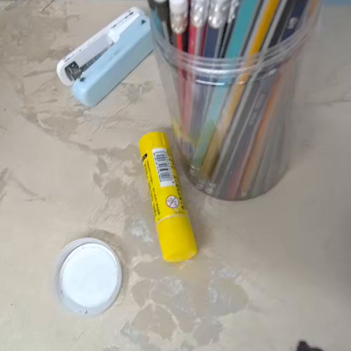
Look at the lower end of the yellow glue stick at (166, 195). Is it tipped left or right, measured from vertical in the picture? Right.
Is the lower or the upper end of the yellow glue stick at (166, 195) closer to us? Lower.
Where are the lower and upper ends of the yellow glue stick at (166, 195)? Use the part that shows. (183, 260) and (149, 133)
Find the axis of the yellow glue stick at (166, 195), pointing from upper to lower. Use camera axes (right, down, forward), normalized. x=0.26, y=0.87, z=-0.42
